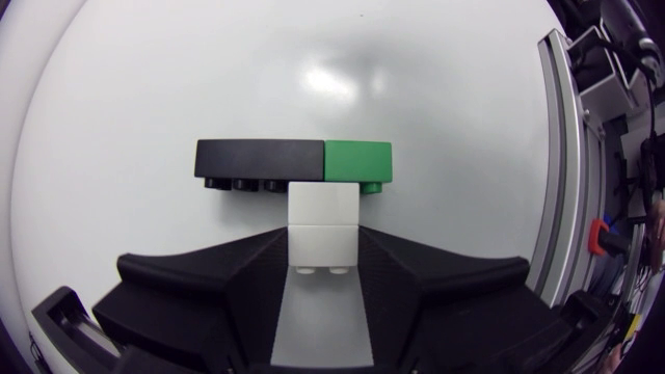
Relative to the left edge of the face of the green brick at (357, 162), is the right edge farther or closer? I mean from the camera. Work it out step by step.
Normal (right, down, forward): [0.09, -0.08, -0.99]
Result: farther
